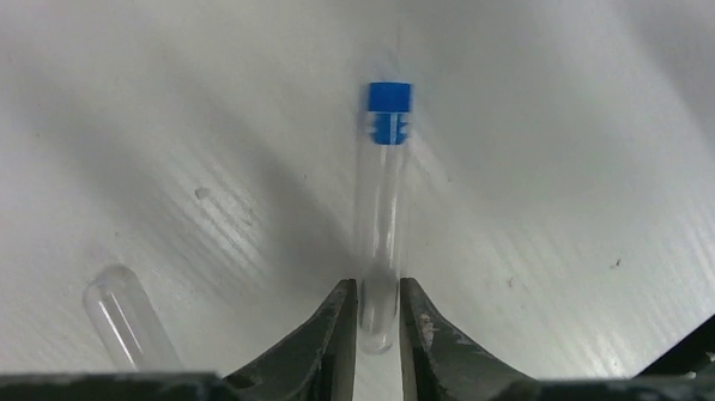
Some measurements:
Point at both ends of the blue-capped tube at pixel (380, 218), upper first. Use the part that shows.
(387, 81) and (374, 353)
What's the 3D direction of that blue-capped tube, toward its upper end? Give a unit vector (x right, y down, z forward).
x=0.03, y=-0.98, z=-0.17
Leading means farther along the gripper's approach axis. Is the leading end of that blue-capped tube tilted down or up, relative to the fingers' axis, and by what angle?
up by 53°
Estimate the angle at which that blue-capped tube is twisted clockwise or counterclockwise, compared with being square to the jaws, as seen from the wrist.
clockwise by 4°
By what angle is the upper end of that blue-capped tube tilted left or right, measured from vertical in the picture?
right by 3°
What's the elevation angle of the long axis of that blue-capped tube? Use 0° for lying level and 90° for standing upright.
1°
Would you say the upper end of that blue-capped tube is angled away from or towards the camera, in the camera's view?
towards
